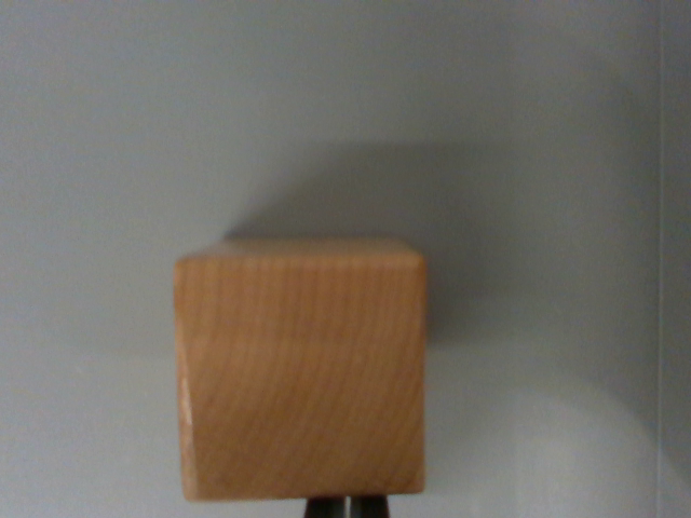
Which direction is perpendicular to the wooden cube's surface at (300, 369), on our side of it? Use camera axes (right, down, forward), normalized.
x=0.05, y=0.06, z=-1.00

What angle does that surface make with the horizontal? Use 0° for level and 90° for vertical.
3°

